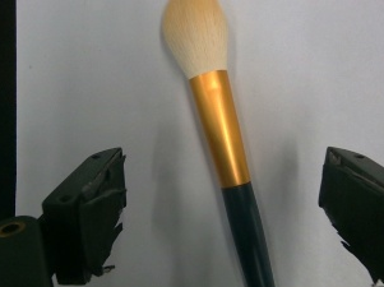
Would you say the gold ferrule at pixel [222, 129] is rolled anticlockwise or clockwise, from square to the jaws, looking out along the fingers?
Anticlockwise.
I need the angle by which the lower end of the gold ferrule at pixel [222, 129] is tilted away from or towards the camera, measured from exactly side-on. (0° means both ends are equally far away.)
4 degrees towards.
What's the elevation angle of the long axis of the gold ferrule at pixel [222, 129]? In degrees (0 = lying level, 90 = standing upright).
3 degrees.
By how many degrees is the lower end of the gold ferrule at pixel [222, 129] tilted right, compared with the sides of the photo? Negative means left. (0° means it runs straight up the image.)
15
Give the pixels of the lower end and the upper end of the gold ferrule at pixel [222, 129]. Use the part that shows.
[236, 185] and [207, 72]
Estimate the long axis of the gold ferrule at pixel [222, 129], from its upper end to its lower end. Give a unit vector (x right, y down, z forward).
x=0.25, y=0.97, z=-0.05
